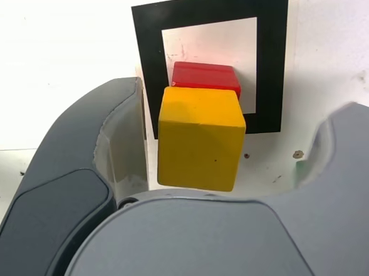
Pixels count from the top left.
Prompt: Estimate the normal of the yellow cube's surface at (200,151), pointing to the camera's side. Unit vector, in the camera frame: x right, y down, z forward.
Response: [-0.02, 0.50, -0.87]

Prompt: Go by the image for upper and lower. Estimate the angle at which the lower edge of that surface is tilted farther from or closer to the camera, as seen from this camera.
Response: farther from the camera by 32 deg

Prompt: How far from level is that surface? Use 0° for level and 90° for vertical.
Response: 4 deg

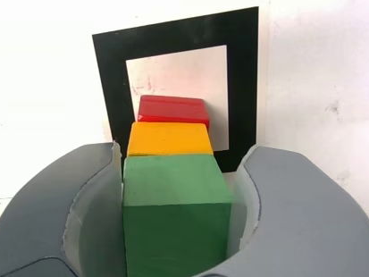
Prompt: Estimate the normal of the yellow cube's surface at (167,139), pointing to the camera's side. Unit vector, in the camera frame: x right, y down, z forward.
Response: [0.07, -0.91, -0.40]

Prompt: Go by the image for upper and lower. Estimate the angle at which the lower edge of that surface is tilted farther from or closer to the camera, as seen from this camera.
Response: closer to the camera by 66 deg

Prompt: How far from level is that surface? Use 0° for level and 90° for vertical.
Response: 90 deg

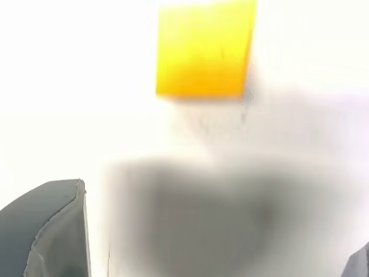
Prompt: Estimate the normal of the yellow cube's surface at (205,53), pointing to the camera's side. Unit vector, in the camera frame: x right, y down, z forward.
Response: [-0.03, 0.24, -0.97]

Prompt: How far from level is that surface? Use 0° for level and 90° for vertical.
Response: 0 deg

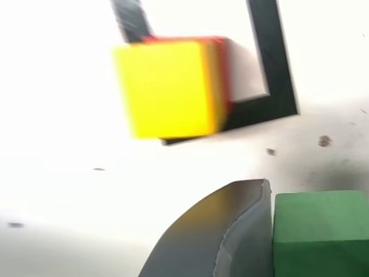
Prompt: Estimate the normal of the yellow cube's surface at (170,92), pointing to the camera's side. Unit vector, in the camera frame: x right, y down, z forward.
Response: [-0.20, 0.27, -0.94]

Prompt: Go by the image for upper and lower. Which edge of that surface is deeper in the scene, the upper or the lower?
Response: the lower edge

